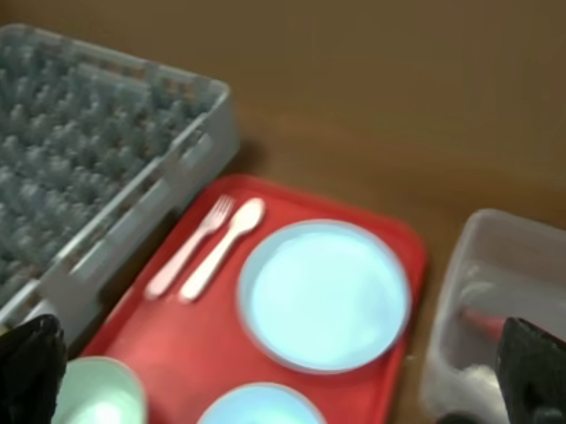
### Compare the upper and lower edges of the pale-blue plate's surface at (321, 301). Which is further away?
Upper.

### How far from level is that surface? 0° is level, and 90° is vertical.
3 deg.

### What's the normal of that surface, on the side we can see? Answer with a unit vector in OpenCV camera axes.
[-0.06, -0.62, -0.78]

